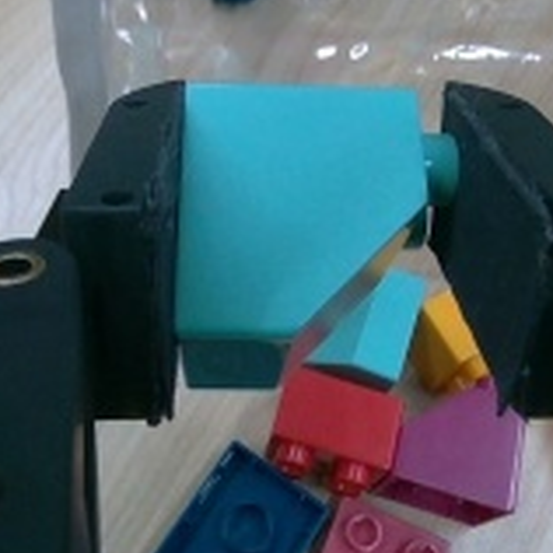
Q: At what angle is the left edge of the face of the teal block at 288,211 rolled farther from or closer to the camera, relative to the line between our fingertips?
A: 0°
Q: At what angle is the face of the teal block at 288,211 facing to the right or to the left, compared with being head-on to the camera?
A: To the right by 2°
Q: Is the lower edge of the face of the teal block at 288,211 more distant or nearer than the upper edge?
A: Nearer
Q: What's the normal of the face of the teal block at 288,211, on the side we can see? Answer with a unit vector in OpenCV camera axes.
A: (0.02, -0.39, -0.92)
